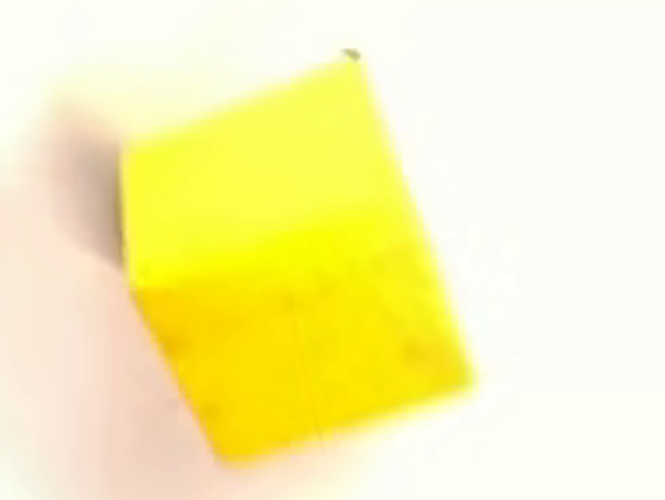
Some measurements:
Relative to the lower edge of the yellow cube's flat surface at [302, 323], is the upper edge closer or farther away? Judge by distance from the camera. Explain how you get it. Normal (right, down, forward): x=0.20, y=0.53, z=-0.83
Result: closer
